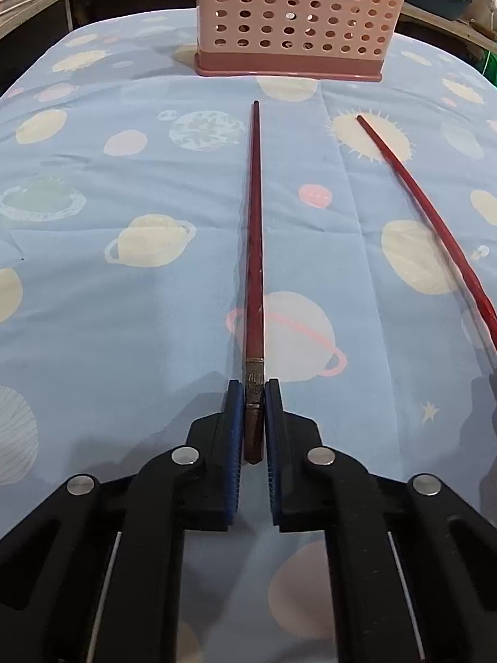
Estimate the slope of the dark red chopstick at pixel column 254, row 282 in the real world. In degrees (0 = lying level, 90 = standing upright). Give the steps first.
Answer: Ends: upper column 256, row 101; lower column 252, row 463
Axis, lower to upper (right, down, forward): x=0.02, y=-0.91, z=0.41
Up: x=0.07, y=-0.38, z=-0.92
Result: 2°.
